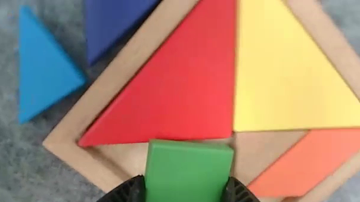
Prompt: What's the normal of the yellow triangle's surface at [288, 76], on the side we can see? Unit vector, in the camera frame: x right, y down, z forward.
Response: (0.12, 0.15, -0.98)

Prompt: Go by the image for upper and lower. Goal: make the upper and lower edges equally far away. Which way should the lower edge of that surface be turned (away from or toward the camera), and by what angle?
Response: Turn it toward the camera by 6°

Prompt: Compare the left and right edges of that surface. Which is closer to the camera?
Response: Left

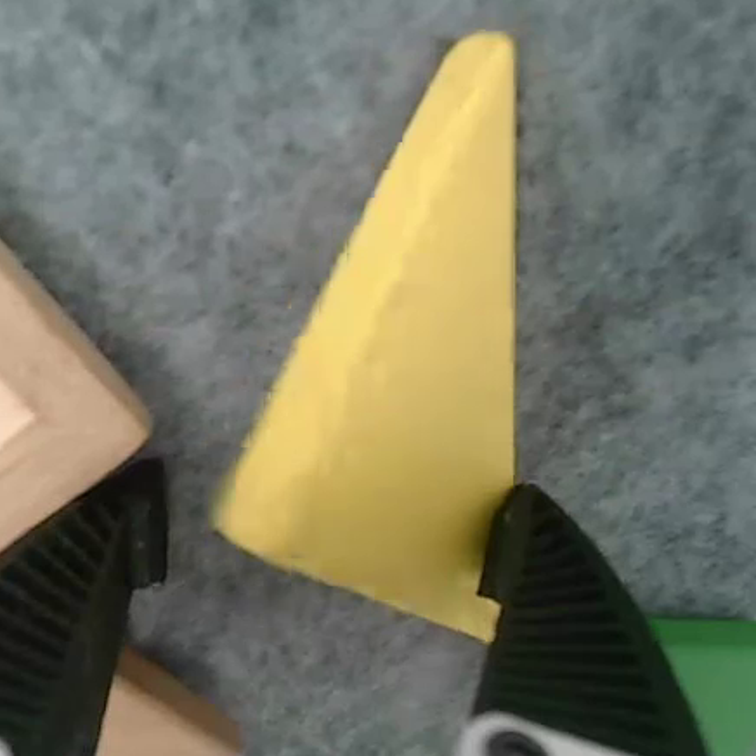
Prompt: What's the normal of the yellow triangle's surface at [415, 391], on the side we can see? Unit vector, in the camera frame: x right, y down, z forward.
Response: (0.50, 0.37, -0.78)

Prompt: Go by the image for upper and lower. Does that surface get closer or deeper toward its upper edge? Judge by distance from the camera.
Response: Closer

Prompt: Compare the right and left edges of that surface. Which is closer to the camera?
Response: Left

